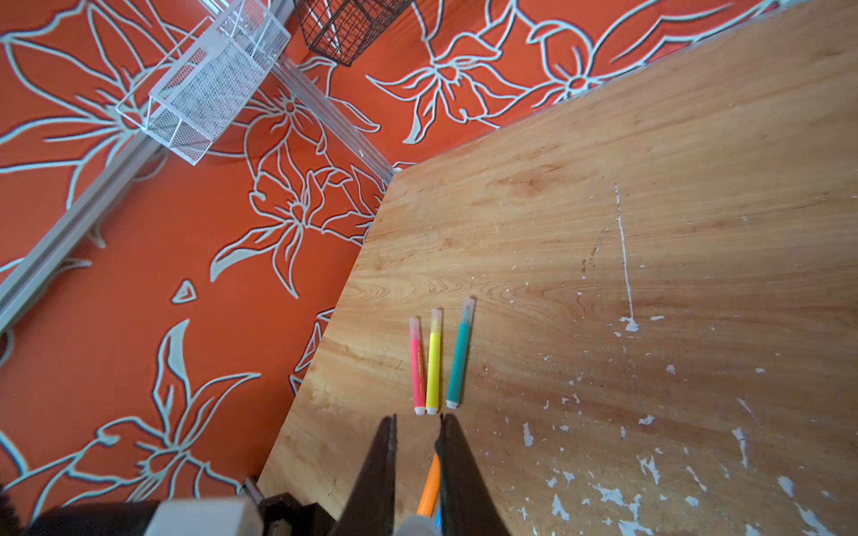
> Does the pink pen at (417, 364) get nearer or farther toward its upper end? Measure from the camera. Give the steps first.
Ends: upper (414, 317); lower (420, 415)
Axis, lower to upper (right, down, forward): x=-0.09, y=-0.70, z=0.71
Result: Farther
